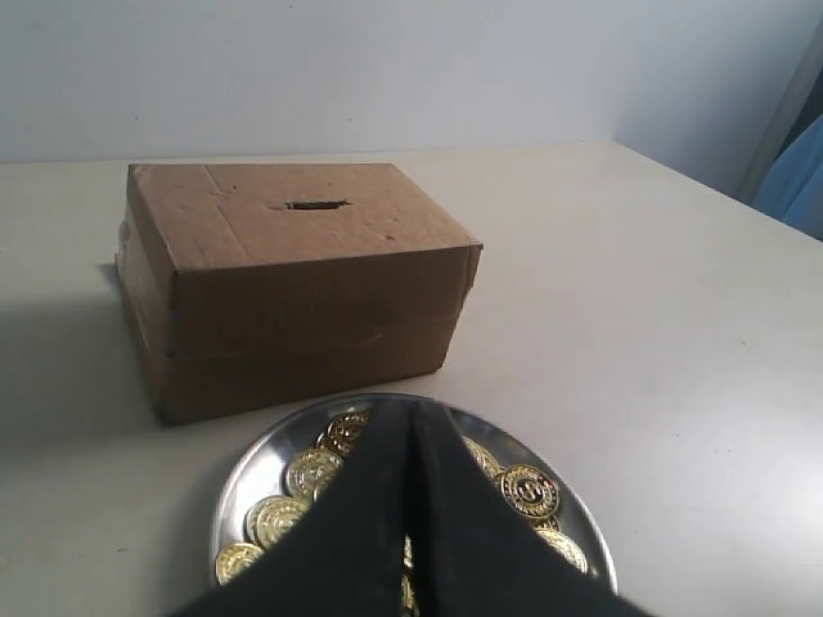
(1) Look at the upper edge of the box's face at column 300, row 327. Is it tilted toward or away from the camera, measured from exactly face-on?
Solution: Toward the camera
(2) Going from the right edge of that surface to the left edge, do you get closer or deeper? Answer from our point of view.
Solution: Closer
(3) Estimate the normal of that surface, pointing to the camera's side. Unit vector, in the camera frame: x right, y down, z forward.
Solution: x=0.49, y=0.56, z=-0.67
